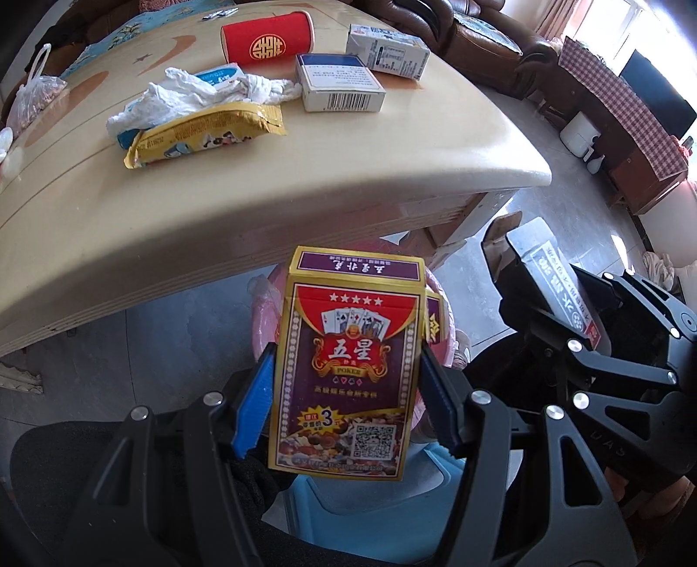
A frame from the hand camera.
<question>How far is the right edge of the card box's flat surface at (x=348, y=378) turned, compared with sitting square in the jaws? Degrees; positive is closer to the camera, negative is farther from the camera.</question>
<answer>1</answer>
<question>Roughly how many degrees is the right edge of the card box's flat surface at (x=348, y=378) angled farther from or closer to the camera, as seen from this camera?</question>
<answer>0°</answer>
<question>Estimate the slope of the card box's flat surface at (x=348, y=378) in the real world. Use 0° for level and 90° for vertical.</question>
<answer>12°</answer>
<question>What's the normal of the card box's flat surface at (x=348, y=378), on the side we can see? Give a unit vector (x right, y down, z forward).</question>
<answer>(0.00, -0.22, -0.97)</answer>
